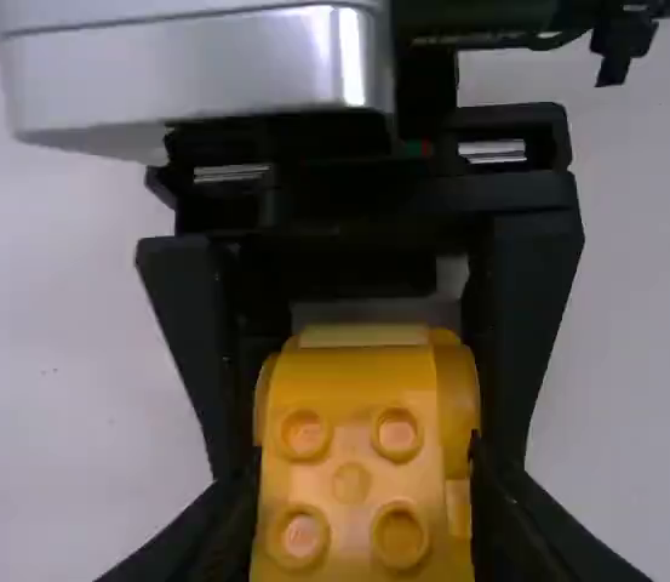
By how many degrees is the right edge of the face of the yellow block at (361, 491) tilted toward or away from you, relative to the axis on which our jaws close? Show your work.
Normal (right, down, forward): x=-0.09, y=-0.41, z=-0.91
Line between the fingertips: x=1.00, y=-0.01, z=-0.07
Result: toward by 1°
